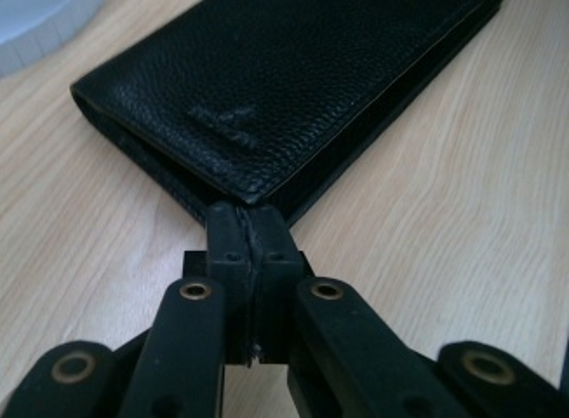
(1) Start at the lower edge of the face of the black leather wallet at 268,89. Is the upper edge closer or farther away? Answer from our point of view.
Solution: farther away
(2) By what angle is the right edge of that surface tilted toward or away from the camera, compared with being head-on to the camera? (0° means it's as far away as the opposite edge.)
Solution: 5 deg away
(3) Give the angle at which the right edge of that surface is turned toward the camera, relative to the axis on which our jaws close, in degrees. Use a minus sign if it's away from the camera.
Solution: 4
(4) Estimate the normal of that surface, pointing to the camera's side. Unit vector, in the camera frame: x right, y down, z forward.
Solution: x=0.12, y=-0.50, z=-0.86
